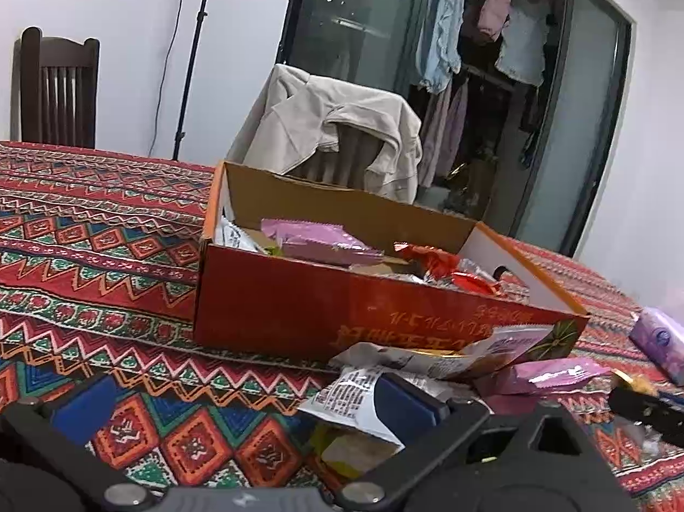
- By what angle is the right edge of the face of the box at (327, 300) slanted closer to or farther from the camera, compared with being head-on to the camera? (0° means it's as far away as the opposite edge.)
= Farther from the camera by 12°
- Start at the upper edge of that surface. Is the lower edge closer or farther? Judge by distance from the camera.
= Farther
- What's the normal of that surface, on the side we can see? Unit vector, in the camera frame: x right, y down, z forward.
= (0.21, 0.46, -0.86)
